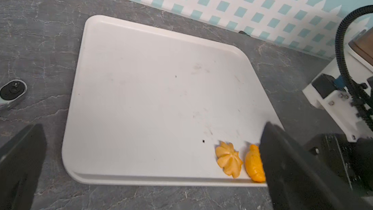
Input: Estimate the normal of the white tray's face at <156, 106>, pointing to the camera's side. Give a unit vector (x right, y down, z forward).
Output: [0.45, -0.52, -0.72]
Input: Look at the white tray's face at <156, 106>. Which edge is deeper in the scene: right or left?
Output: the right edge
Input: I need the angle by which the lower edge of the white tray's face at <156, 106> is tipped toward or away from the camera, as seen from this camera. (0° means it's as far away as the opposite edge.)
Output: toward the camera by 33°
